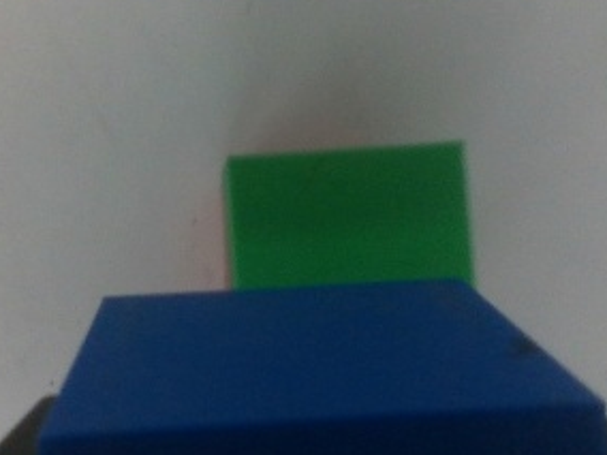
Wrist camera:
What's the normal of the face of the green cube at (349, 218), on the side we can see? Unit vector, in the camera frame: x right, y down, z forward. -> x=0.09, y=-0.02, z=-1.00
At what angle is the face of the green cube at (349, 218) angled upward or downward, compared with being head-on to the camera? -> up by 1°
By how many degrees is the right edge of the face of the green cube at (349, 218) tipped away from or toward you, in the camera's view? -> away by 8°
